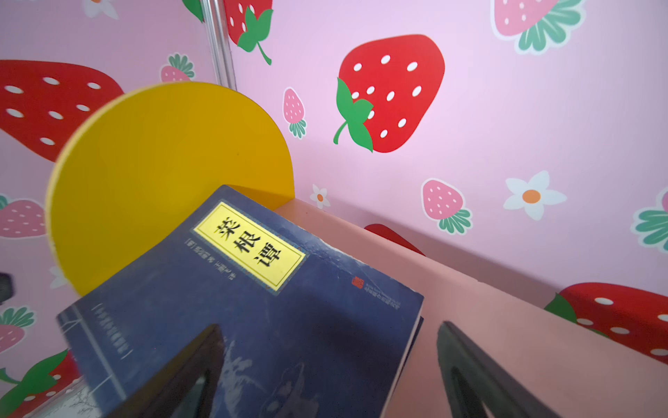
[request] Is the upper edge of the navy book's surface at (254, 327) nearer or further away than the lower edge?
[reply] Further away
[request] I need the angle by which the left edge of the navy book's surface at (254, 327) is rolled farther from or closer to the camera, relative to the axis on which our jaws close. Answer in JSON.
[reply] {"direction": "farther", "degrees": 3}
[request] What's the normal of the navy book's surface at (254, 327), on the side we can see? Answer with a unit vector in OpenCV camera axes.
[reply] [-0.04, -0.73, -0.68]
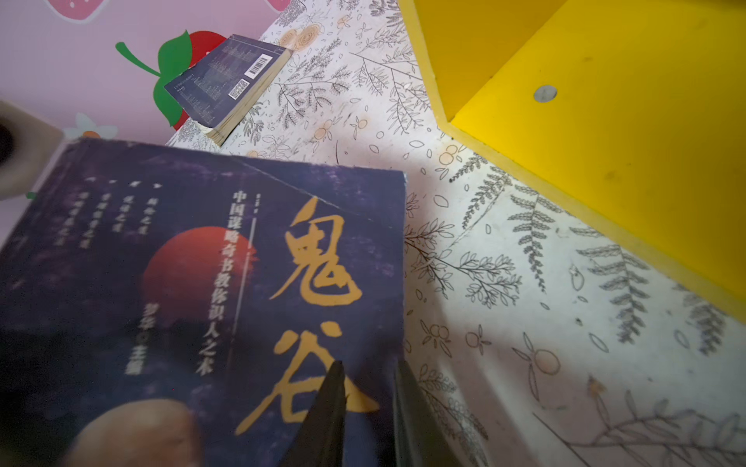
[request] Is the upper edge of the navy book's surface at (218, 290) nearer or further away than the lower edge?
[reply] Further away
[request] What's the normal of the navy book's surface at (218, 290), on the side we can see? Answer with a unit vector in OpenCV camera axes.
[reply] [0.12, -0.33, -0.93]
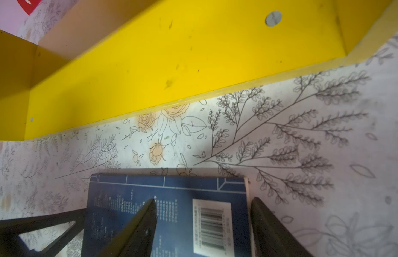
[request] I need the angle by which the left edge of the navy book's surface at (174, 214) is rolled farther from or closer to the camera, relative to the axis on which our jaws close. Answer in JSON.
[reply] {"direction": "farther", "degrees": 27}
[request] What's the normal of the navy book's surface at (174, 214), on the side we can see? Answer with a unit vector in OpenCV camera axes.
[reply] [-0.48, -0.14, -0.87]
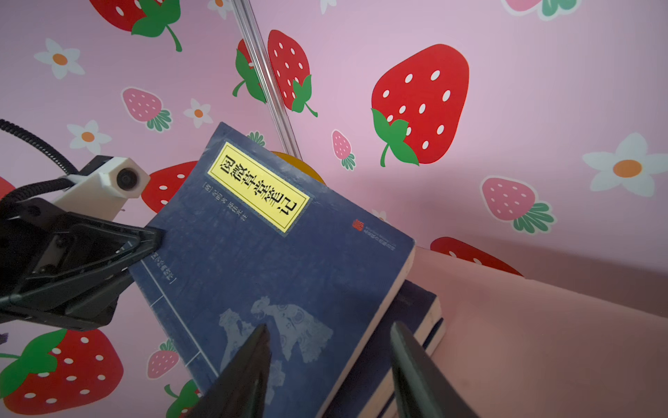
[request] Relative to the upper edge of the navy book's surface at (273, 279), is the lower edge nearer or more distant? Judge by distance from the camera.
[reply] Nearer
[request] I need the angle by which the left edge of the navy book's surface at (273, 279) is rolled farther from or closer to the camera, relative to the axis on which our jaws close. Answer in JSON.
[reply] {"direction": "farther", "degrees": 13}
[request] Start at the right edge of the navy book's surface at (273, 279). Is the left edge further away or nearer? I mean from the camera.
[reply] Further away
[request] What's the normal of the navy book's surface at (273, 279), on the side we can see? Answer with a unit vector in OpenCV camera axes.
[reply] [-0.20, -0.46, -0.87]
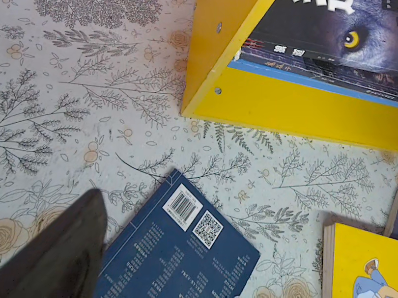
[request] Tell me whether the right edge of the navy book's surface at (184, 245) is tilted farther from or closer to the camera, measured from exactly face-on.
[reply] Farther
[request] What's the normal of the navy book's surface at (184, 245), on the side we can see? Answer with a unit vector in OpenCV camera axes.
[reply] [0.26, -0.29, -0.92]
